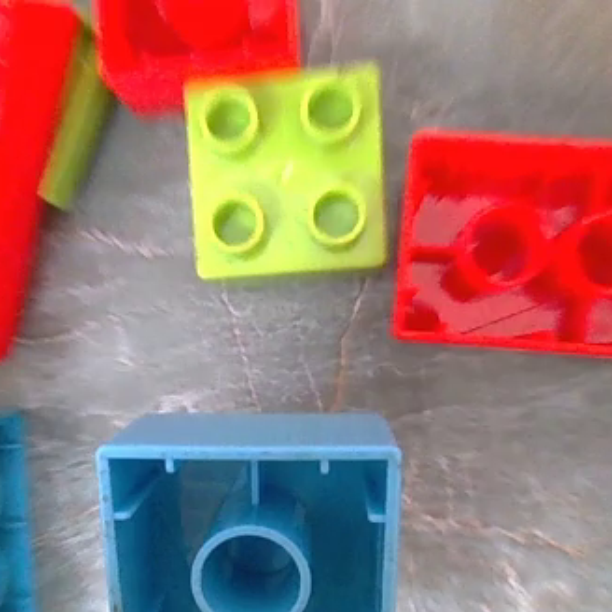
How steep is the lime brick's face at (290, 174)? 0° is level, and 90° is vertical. 2 degrees
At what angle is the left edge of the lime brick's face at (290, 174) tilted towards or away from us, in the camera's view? Away by 5 degrees
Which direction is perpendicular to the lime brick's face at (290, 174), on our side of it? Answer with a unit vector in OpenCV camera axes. [-0.07, -0.04, -1.00]
